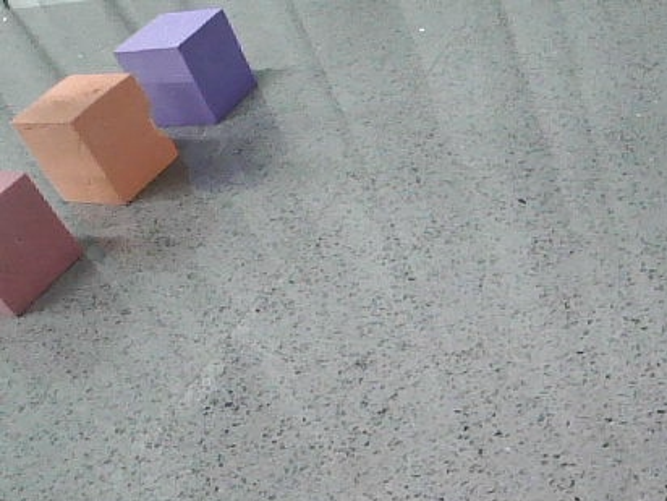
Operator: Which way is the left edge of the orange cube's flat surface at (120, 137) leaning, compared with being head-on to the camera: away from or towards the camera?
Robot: towards the camera
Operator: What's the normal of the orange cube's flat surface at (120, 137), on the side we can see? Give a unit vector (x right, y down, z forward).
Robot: [0.77, 0.09, -0.63]
